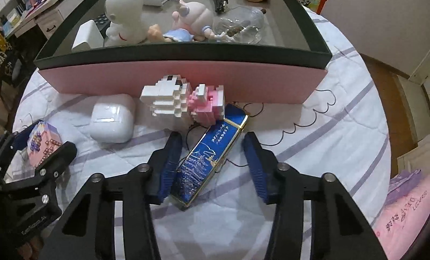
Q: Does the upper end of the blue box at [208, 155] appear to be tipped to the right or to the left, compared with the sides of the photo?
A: to the right
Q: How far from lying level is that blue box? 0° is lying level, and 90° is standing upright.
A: 2°
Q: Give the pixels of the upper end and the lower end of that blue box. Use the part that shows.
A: [240, 107] and [175, 200]
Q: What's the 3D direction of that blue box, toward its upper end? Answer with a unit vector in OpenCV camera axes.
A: x=0.56, y=-0.80, z=0.23
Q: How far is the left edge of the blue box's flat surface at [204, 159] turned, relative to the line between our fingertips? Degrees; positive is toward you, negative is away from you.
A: -4
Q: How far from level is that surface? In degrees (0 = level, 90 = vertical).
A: 3°
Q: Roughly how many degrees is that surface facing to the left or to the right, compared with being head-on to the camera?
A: to the left by 6°
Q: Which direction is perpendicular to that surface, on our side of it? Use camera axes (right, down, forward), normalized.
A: x=-0.04, y=-0.30, z=-0.95
